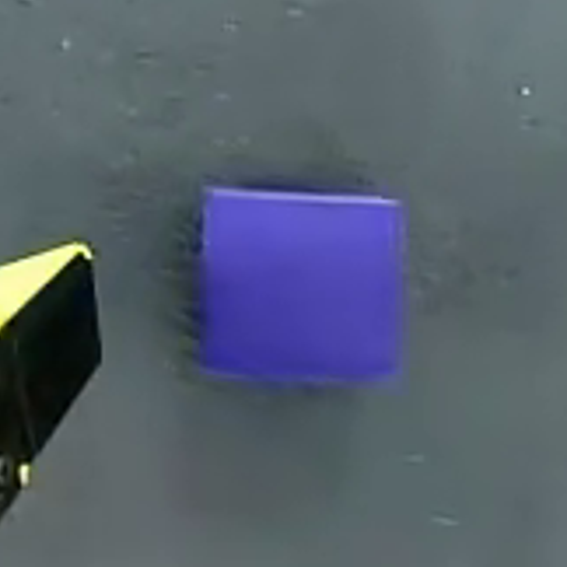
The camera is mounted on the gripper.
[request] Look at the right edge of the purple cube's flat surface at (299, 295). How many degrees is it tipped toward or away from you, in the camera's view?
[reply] 0 deg
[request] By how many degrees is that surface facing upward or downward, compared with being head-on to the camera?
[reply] 6 deg down
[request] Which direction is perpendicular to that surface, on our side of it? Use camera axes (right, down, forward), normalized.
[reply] (-0.03, 0.08, -1.00)
